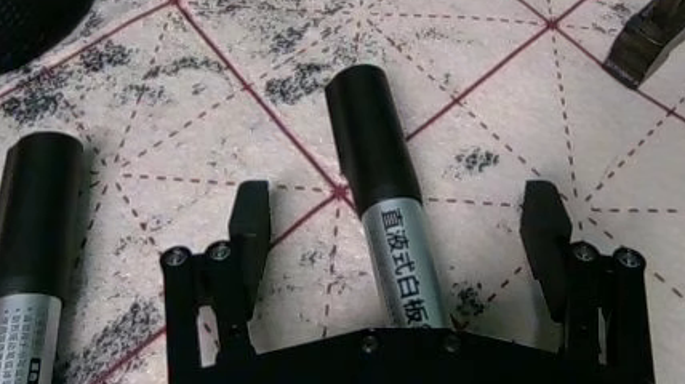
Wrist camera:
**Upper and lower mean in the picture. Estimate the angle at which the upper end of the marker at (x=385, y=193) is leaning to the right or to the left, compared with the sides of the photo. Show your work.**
Ends: upper (x=353, y=66); lower (x=420, y=333)
Result: left by 14°

